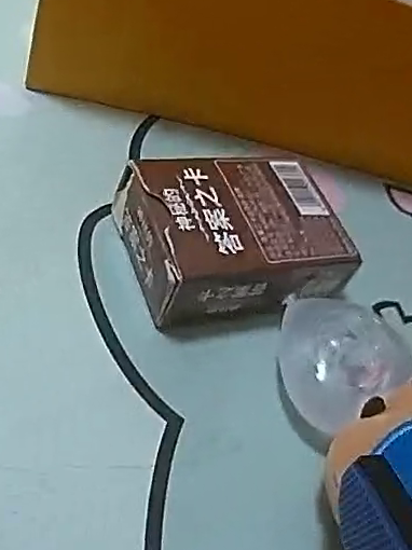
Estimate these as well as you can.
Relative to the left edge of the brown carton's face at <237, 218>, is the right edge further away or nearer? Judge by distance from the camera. Further away
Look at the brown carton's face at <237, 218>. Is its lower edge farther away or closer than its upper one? Closer
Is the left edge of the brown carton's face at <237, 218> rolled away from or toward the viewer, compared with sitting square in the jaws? Toward
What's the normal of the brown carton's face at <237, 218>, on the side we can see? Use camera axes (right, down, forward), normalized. [0.33, -0.61, -0.72]
